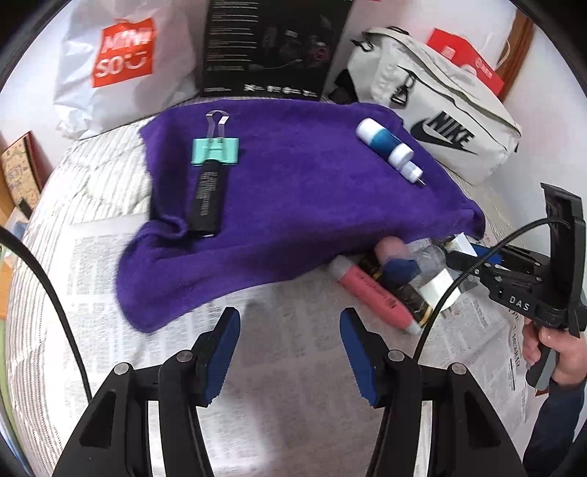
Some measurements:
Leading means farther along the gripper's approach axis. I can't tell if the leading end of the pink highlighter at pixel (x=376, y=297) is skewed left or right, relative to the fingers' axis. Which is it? left
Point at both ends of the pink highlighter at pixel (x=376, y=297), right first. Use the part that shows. (x=418, y=334) and (x=332, y=261)
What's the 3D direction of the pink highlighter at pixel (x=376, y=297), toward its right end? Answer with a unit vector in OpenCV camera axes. [0.75, 0.61, -0.25]
